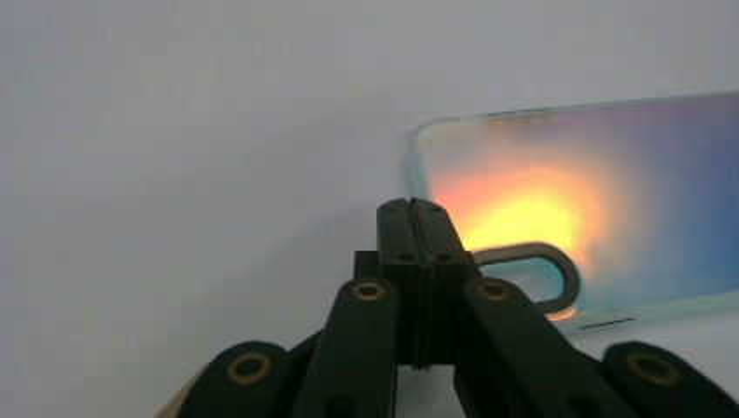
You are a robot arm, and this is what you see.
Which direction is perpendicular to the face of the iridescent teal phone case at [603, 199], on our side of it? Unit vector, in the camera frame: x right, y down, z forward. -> (0.00, -0.44, -0.90)
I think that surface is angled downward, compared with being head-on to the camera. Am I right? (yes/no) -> No.
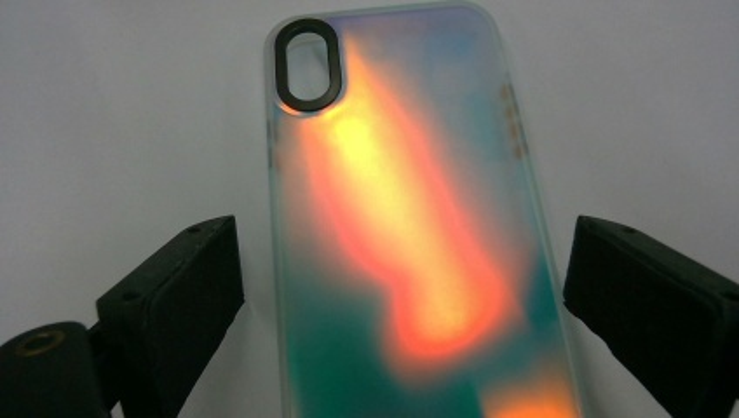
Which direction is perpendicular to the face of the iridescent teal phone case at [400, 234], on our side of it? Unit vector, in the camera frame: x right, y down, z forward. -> (0.03, -0.25, -0.97)
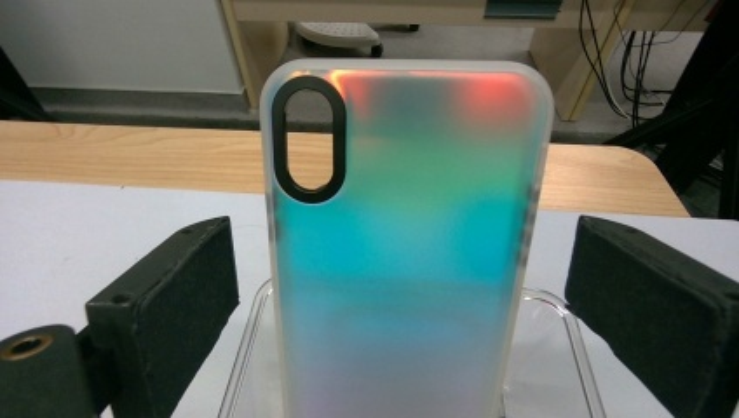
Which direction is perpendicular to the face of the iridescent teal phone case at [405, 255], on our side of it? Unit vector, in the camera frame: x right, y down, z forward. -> (-0.05, 0.36, -0.93)
